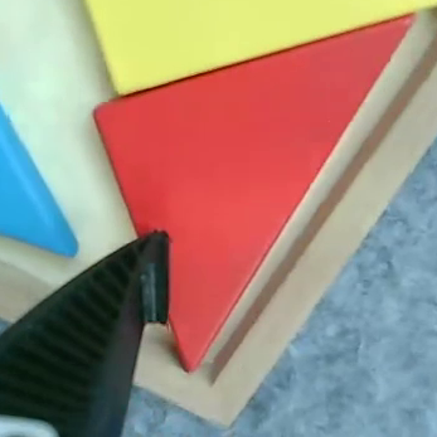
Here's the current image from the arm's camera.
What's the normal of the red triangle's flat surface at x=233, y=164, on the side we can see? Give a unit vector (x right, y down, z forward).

(-0.02, 0.42, -0.91)

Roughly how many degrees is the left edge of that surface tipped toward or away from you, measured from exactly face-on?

0°.

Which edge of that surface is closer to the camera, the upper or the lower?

Upper.

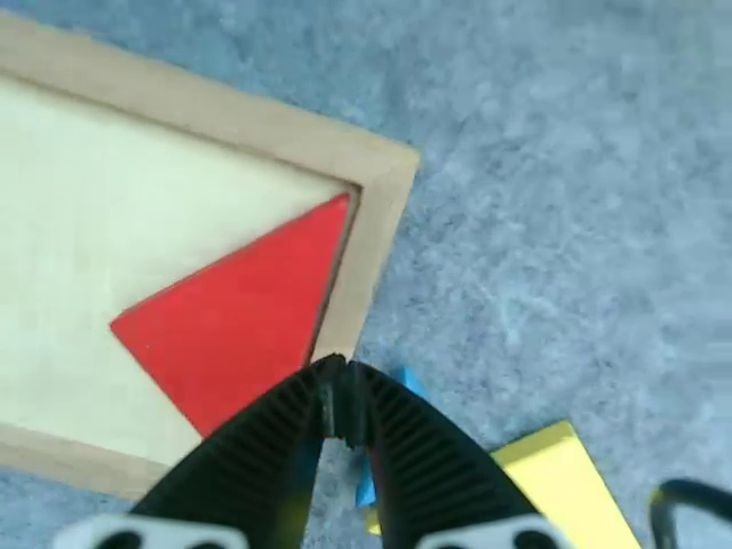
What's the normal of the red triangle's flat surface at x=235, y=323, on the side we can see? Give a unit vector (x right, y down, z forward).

(-0.04, 0.43, -0.90)

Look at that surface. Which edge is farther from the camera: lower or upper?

Lower.

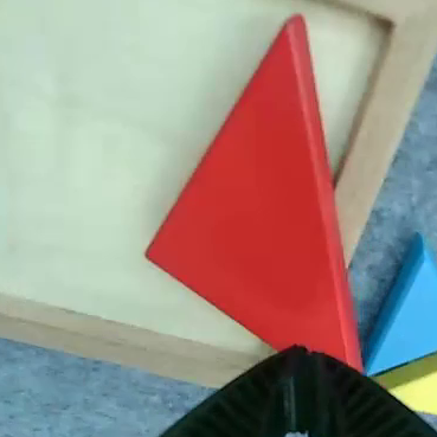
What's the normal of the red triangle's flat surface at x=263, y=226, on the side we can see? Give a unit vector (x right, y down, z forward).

(-0.32, 0.44, -0.84)

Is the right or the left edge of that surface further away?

Left.

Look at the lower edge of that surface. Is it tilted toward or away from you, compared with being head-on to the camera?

Away.

